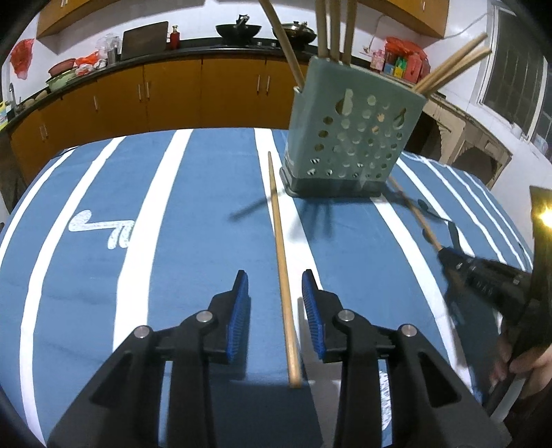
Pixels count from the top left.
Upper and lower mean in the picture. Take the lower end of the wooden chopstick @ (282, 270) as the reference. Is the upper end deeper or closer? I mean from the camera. Deeper
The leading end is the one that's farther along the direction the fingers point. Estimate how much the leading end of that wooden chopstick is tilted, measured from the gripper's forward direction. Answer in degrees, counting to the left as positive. 5
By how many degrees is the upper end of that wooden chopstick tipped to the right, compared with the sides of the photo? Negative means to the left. -7
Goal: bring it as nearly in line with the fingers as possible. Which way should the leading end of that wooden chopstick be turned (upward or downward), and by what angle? Turn it 33° down
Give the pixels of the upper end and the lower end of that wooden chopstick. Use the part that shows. (268, 151) and (296, 388)
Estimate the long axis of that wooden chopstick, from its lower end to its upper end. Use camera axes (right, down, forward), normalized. (-0.08, -0.74, 0.67)
